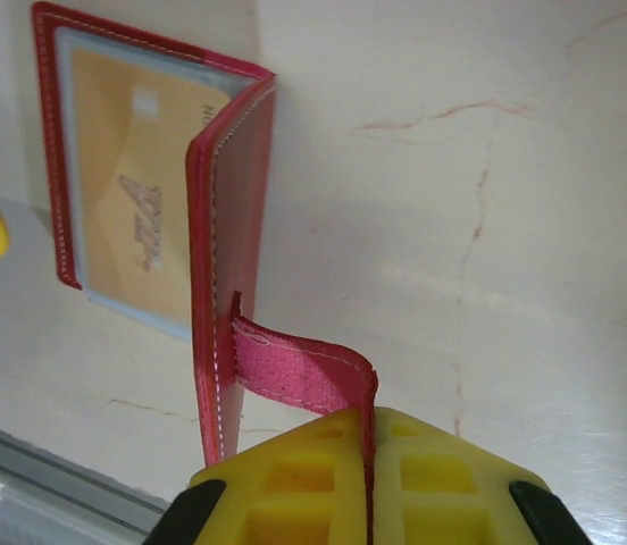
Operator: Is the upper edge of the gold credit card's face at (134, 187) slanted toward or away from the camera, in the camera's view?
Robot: Toward.
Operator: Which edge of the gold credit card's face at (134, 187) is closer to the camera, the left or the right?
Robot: Right.
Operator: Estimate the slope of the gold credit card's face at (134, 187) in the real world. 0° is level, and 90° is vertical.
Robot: 5°.
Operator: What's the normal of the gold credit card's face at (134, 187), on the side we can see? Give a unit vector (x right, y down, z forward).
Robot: x=-0.36, y=0.35, z=-0.86
